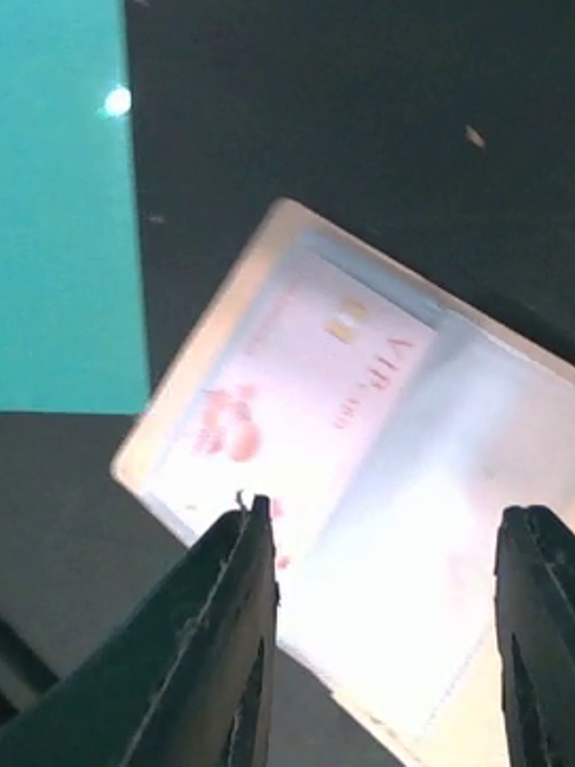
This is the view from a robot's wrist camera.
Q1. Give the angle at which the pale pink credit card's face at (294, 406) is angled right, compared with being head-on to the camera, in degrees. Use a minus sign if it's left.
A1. -30

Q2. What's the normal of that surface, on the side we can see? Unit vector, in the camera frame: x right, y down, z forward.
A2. [-0.50, -0.15, -0.85]

